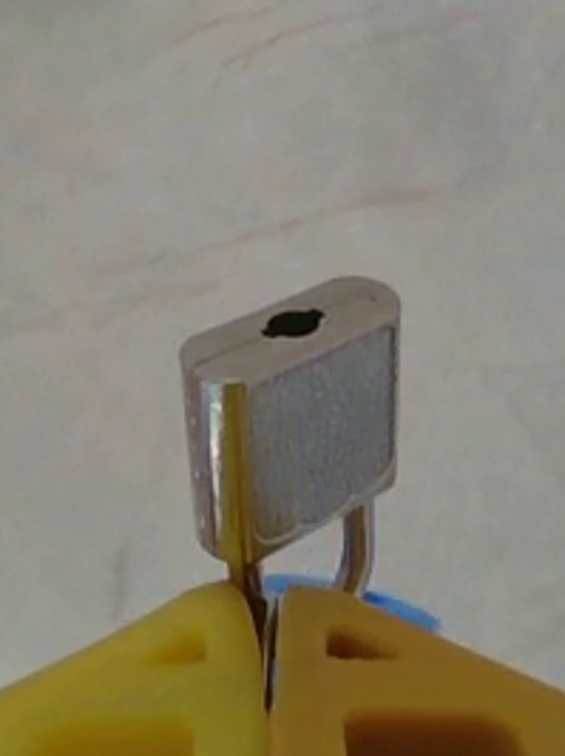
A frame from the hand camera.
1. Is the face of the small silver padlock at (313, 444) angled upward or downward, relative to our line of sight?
Down.
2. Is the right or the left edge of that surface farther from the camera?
Right.
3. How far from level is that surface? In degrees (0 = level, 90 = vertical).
39°.
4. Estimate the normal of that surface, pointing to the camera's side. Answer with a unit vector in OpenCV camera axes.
x=0.61, y=0.35, z=-0.71
